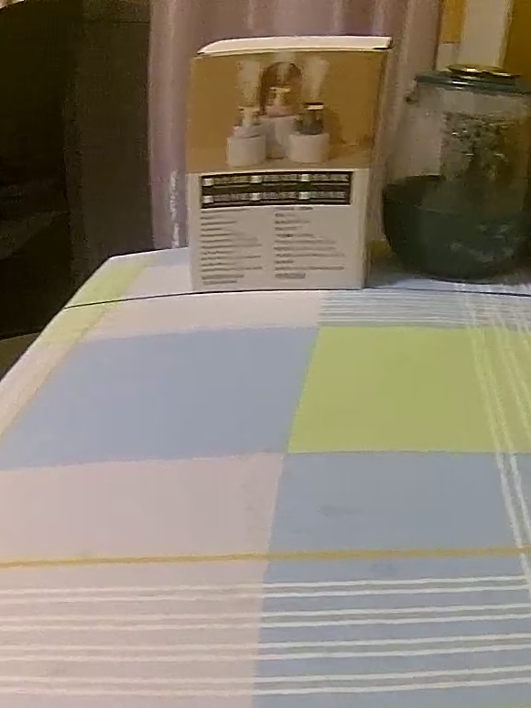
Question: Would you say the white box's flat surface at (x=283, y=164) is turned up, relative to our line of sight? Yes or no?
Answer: no

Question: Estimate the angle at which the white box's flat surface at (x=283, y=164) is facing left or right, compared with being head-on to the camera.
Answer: left by 10°

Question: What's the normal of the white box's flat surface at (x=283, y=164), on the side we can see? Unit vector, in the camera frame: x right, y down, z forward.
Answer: [-0.17, 0.42, -0.89]

